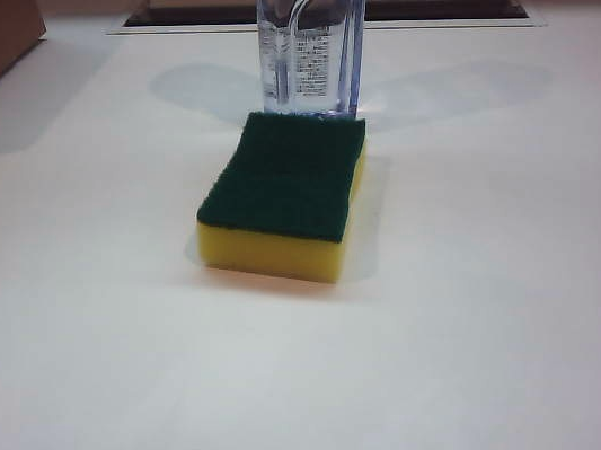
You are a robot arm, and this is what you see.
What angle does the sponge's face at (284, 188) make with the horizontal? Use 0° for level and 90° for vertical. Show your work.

Normal (right, down, forward): x=0.01, y=-0.75, z=-0.66
Up: x=-0.01, y=-0.76, z=-0.65
Result: 2°

